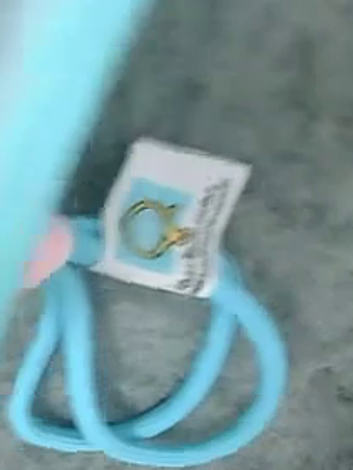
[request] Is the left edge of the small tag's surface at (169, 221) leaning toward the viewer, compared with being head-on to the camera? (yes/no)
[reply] yes
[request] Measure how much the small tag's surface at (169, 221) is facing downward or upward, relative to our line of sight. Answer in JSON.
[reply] {"direction": "down", "degrees": 21}
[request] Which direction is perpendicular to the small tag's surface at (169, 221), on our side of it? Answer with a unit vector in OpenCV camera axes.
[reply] x=0.28, y=0.37, z=-0.89
